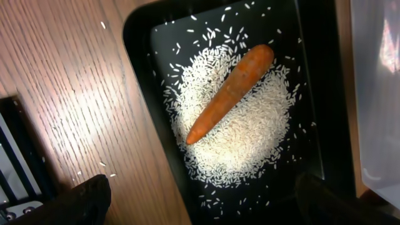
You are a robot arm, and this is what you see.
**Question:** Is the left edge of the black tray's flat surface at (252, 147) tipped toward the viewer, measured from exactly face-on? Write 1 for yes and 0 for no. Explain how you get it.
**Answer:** Normal (right, down, forward): x=0.10, y=0.24, z=-0.97
Result: 1

